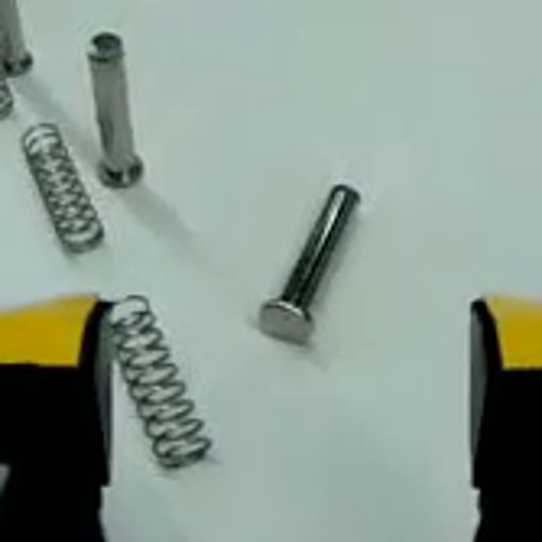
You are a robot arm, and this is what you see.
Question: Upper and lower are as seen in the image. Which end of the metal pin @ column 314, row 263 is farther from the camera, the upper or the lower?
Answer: Upper.

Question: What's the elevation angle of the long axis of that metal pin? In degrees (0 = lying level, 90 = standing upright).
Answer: 4 deg.

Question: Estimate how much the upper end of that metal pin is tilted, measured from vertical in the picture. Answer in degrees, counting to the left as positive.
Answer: -25

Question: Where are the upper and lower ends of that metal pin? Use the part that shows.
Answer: column 349, row 186 and column 277, row 338

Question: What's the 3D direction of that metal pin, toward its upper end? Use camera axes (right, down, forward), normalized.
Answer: x=0.37, y=-0.71, z=0.60

